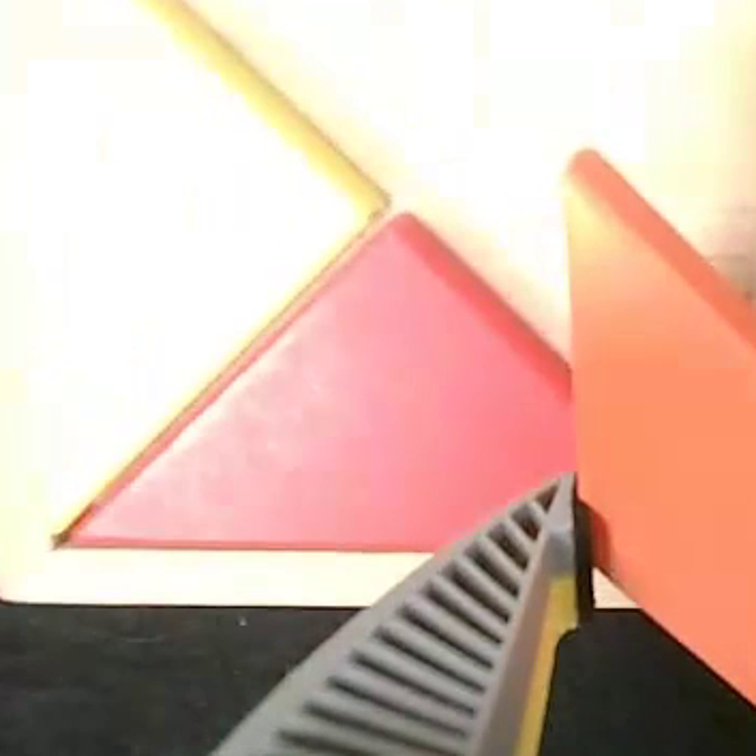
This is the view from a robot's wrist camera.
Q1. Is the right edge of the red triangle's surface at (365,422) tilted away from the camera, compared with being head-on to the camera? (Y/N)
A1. N

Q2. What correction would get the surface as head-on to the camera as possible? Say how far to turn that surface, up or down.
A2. Turn it 24° up.

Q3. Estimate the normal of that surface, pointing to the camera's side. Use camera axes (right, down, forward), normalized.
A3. [-0.27, 0.34, -0.90]

